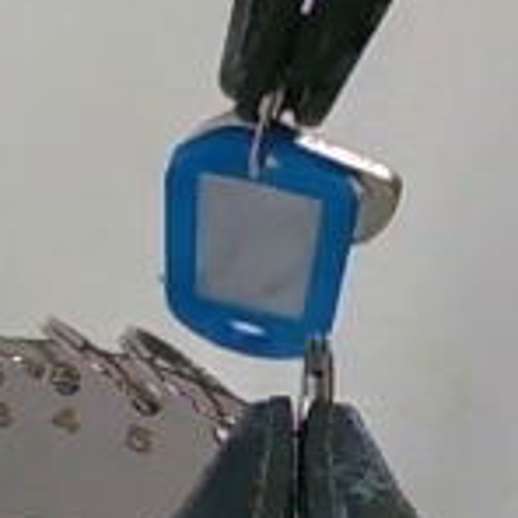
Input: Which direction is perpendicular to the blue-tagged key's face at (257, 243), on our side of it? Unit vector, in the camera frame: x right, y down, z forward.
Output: [-0.25, 0.69, -0.68]
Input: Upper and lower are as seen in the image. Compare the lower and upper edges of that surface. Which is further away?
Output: Lower.
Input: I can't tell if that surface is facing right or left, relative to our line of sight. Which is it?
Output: Left.
